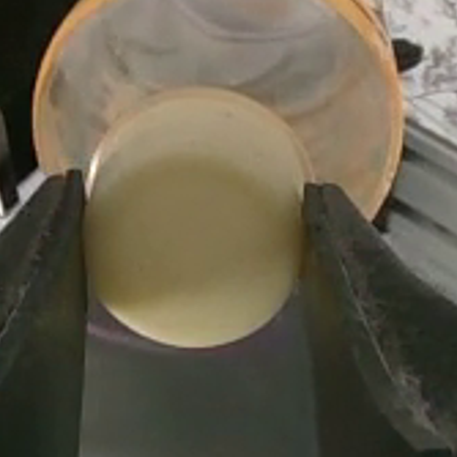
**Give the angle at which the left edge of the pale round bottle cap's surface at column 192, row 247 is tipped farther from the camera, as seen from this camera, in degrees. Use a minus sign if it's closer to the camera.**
-2

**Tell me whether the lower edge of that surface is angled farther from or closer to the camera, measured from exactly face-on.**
farther

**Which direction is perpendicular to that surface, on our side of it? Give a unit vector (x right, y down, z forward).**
(0.07, 0.35, -0.93)

